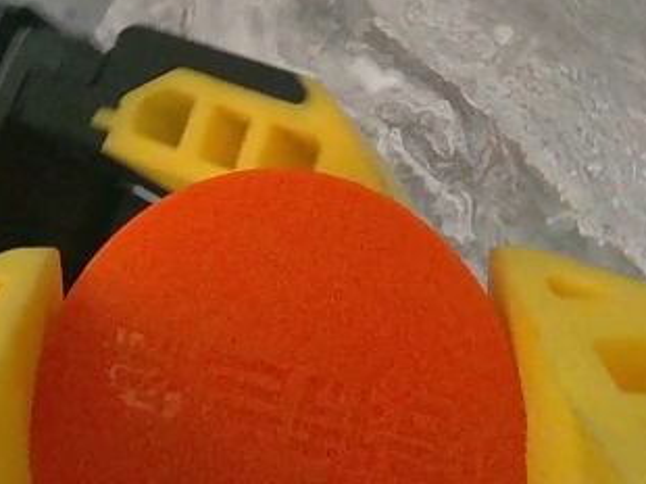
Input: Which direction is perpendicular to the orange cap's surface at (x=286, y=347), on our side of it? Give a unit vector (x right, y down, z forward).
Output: [0.03, -0.16, -0.99]
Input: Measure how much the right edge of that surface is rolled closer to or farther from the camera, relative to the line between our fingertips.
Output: Closer by 1 degree
